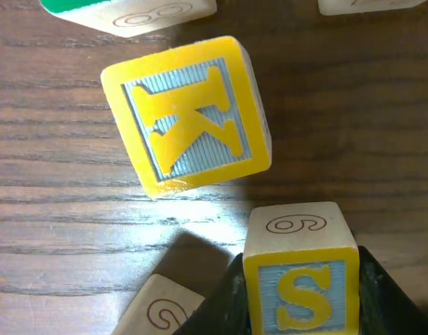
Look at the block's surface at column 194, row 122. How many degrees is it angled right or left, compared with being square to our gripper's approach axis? Right by 5 deg
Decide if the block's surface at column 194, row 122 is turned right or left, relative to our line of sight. Left
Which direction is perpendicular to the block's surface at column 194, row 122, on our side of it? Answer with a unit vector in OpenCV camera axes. [-0.17, 0.27, -0.95]
